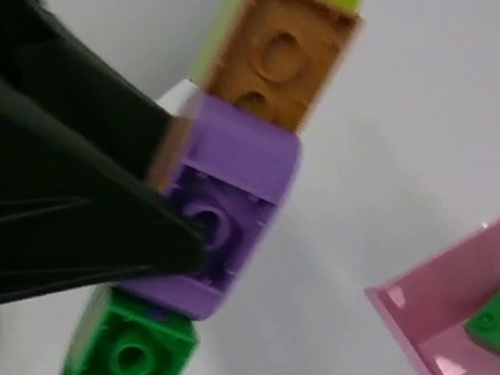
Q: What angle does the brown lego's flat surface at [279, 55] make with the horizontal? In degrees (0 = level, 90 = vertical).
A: 67 degrees
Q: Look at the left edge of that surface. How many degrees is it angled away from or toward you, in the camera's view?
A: toward by 16 degrees
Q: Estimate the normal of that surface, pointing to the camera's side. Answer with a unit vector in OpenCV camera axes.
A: [0.24, 0.26, -0.93]
